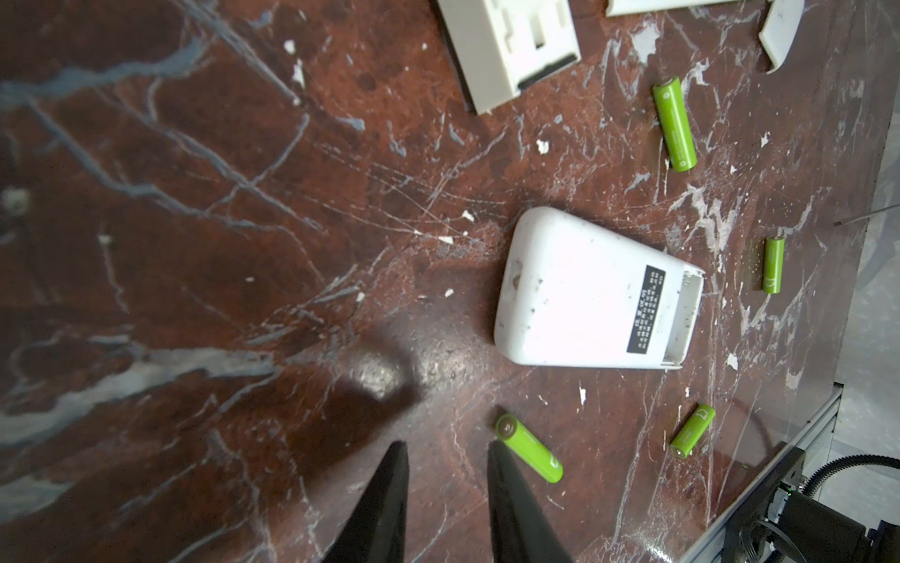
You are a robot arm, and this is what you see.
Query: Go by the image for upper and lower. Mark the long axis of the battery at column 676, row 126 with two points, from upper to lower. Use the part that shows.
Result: column 665, row 80 and column 685, row 170
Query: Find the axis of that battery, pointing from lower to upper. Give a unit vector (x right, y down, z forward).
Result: (-0.55, -0.70, -0.46)
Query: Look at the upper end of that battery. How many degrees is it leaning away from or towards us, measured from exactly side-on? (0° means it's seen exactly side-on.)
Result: 24° towards us
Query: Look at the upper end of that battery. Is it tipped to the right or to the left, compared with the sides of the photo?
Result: to the left
